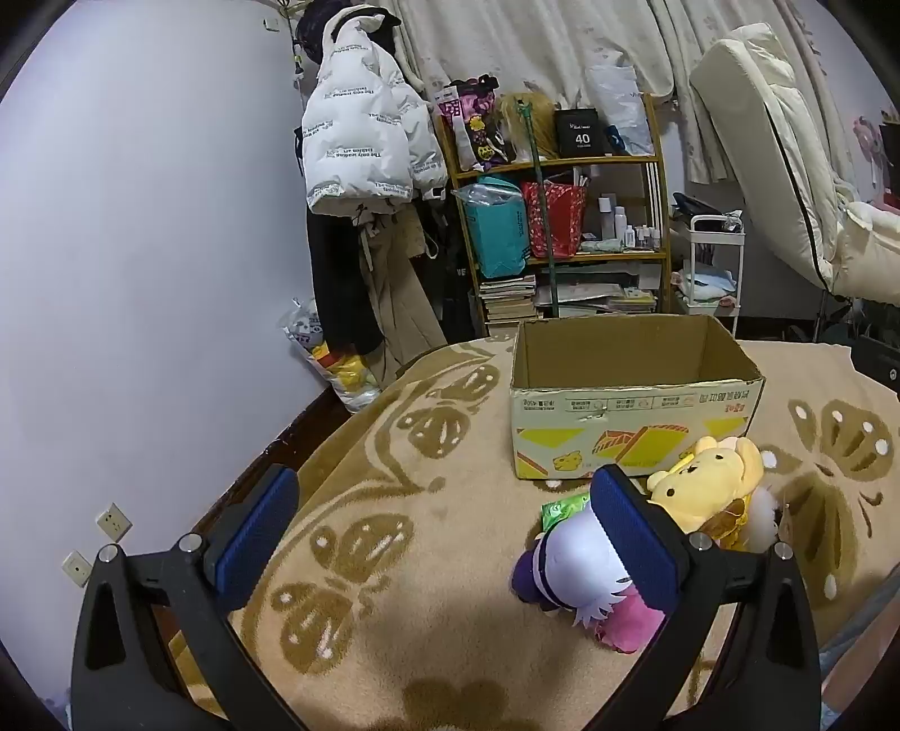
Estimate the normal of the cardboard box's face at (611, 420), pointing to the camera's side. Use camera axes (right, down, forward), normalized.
[-0.22, 0.54, -0.81]
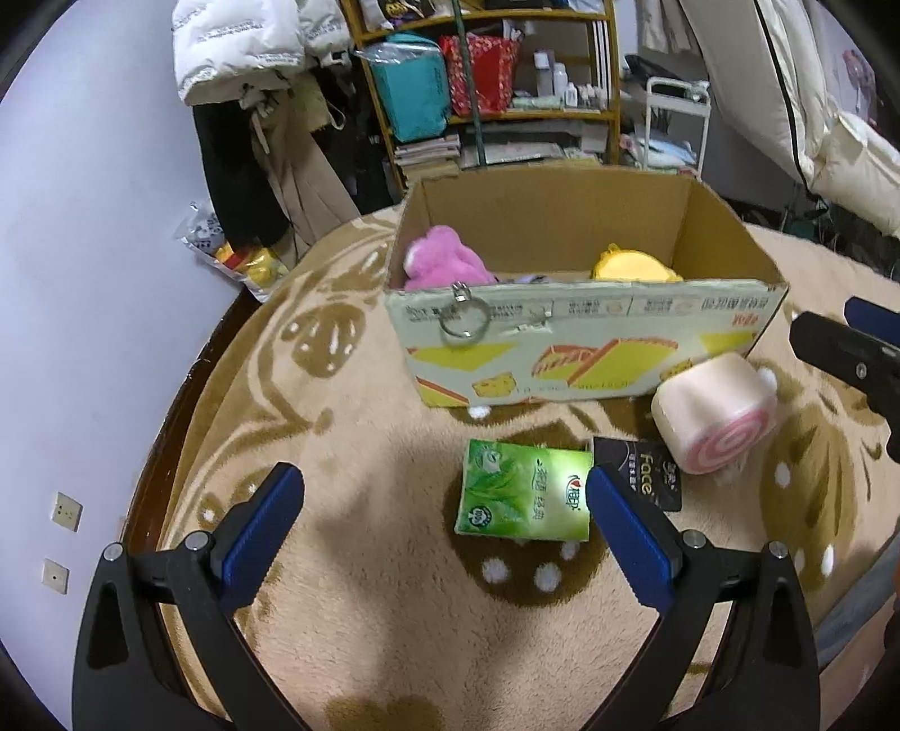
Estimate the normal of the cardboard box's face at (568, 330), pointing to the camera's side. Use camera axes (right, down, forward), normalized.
[-0.03, 0.82, -0.56]
